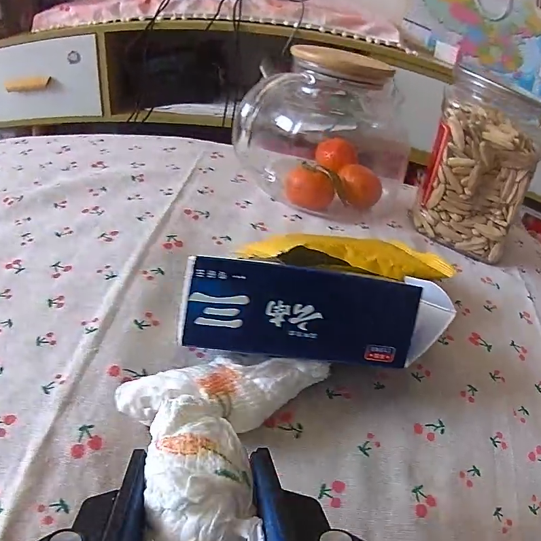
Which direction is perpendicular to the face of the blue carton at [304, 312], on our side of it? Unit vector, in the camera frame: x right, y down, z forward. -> [0.12, 0.17, -0.98]
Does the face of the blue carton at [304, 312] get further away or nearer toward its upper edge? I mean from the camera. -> nearer
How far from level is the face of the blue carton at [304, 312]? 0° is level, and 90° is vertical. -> 60°
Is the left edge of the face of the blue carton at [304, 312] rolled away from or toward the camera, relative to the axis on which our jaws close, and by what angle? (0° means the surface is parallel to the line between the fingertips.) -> 3° away from the camera
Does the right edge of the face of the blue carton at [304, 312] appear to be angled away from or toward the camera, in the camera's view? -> away from the camera
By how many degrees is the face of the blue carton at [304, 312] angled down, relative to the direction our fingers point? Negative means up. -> 7
